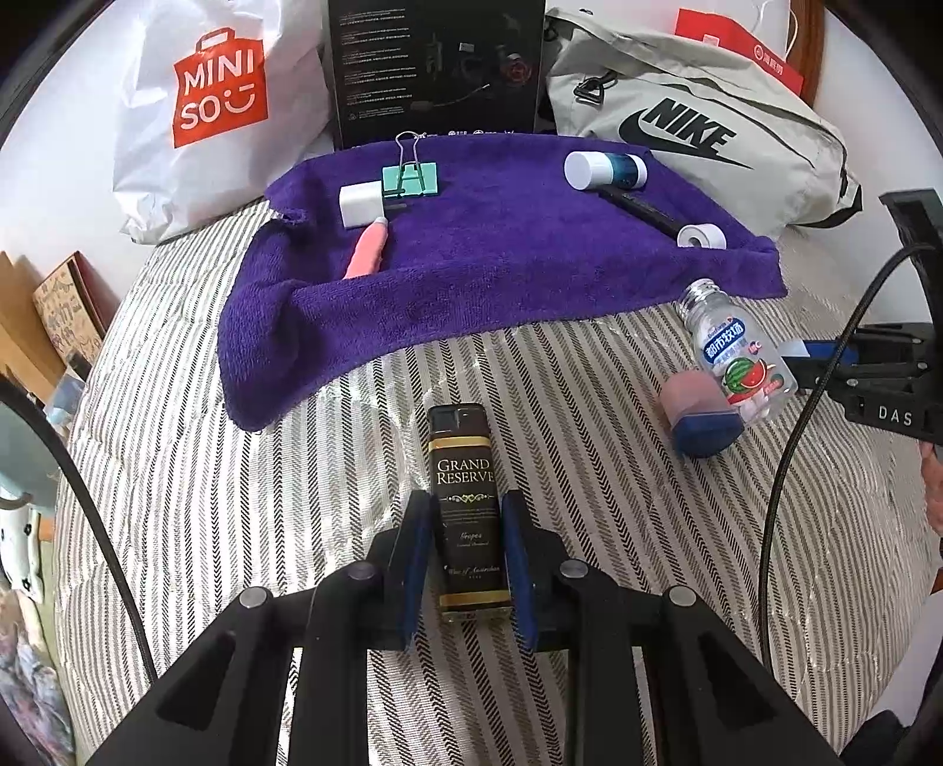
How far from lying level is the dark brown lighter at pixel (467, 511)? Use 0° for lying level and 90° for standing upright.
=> 1 deg.
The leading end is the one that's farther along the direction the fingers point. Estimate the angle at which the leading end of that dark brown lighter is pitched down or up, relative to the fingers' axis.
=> 42 deg up.
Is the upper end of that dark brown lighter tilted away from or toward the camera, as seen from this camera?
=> Away from the camera.
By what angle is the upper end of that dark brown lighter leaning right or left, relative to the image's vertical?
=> 7 deg left.
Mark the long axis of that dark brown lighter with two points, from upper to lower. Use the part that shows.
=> (455, 404) and (480, 618)
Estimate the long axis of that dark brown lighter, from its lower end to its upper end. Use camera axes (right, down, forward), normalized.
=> (-0.11, -0.80, 0.59)
